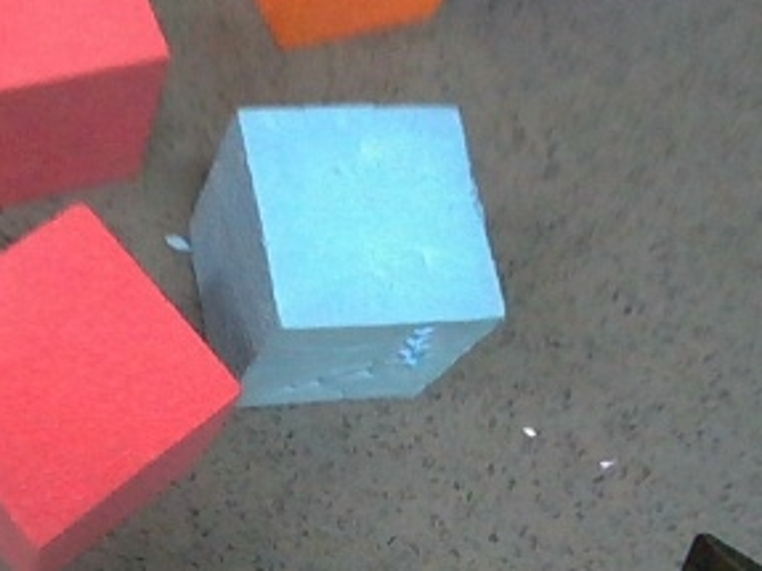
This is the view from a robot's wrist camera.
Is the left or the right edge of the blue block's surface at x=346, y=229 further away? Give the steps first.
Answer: Normal (right, down, forward): [0.34, -0.42, -0.84]
Result: the right edge
